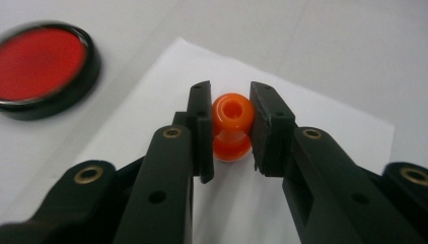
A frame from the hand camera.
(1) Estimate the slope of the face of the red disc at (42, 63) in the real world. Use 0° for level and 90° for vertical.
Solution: 1°
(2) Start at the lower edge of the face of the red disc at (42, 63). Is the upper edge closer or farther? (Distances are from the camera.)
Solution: farther
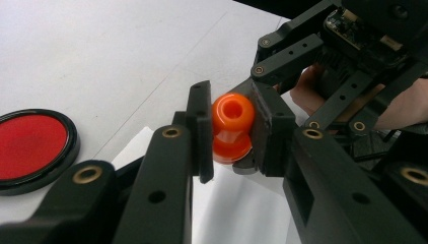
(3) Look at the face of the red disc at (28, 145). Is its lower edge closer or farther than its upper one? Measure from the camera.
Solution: closer
